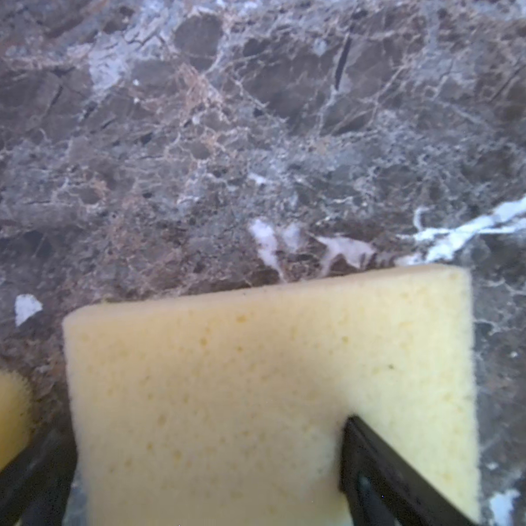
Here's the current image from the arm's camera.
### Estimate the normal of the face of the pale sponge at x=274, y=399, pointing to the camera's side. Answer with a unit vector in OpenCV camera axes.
(0.24, 0.05, -0.97)

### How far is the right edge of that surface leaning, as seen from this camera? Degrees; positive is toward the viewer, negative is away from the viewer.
-17

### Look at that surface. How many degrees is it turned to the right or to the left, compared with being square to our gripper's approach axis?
4 deg to the right

